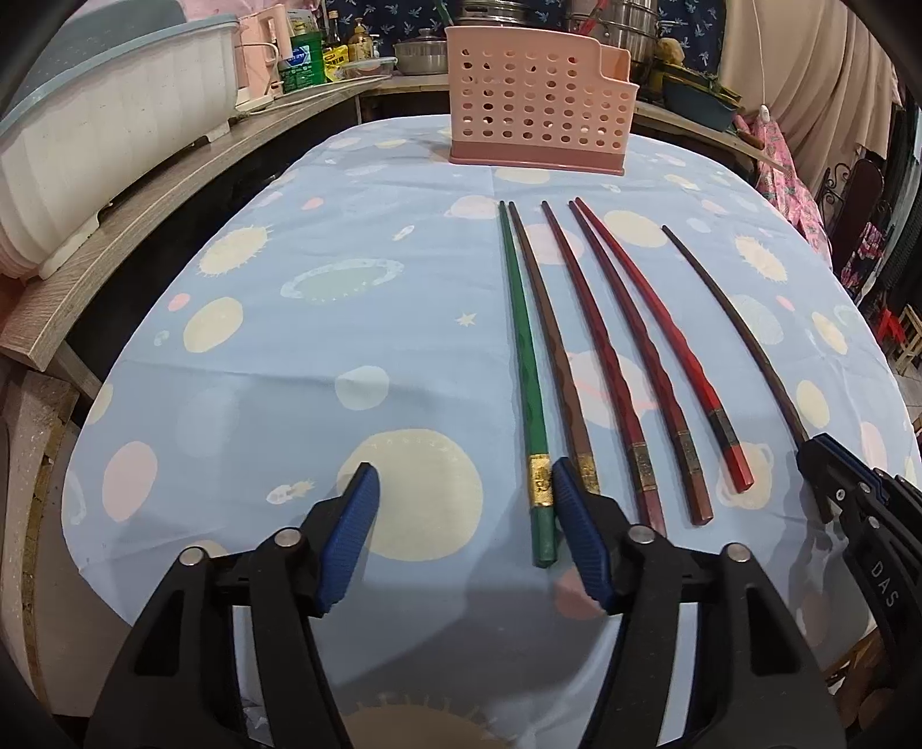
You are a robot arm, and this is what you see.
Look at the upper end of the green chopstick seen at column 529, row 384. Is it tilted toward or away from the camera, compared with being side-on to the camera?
Away.
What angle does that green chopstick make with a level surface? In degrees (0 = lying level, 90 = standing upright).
0°.
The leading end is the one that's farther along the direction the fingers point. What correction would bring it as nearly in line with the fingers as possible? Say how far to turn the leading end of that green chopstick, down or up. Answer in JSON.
{"turn": "down", "degrees": 38}
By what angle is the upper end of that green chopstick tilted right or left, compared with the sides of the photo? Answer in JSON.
{"direction": "left", "degrees": 7}
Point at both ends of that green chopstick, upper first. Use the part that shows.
column 501, row 201 and column 546, row 567
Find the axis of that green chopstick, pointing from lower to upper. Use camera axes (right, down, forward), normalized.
[0.01, -0.80, 0.60]
